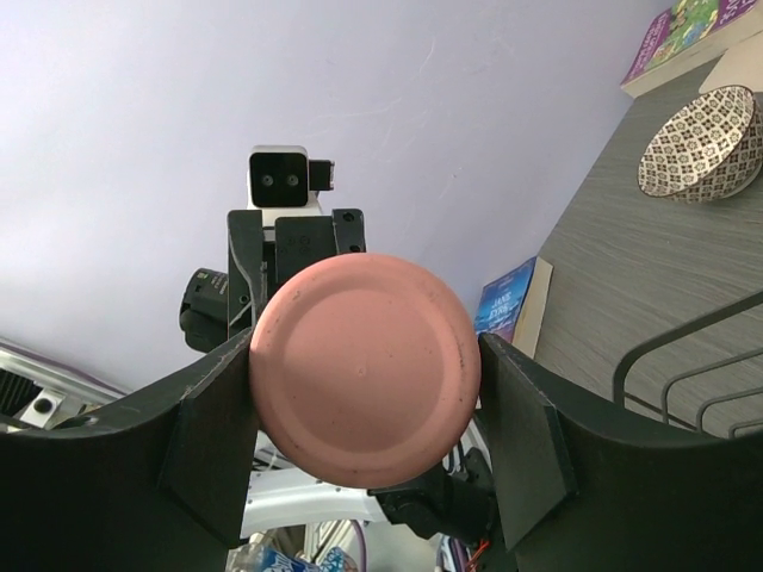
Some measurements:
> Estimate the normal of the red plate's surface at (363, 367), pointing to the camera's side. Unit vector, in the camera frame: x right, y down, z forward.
[0.01, -0.13, -0.99]
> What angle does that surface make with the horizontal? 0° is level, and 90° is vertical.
75°
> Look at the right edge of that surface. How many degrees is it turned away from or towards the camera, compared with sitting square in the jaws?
1° away
